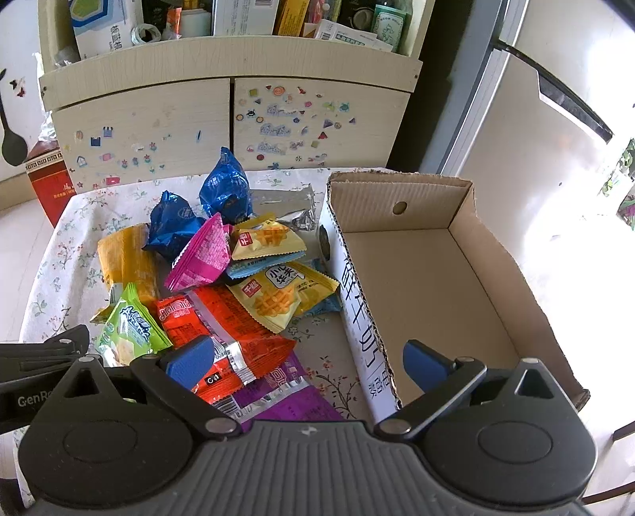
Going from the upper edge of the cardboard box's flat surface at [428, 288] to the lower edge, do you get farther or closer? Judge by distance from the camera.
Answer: Closer
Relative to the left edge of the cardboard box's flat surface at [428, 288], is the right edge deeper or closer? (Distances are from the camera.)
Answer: Deeper
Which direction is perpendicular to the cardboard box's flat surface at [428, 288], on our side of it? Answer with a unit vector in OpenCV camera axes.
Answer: [0.14, -0.63, -0.76]
